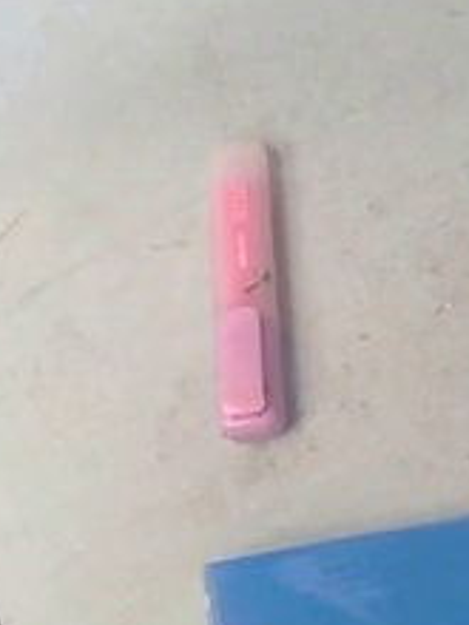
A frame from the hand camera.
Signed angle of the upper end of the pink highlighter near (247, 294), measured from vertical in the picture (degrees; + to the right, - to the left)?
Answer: -4
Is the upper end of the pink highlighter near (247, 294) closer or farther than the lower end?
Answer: farther
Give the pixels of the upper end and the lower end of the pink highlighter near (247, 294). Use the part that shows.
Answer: (237, 144) and (257, 441)
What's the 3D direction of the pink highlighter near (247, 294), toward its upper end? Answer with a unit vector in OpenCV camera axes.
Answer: (-0.05, -0.86, 0.51)
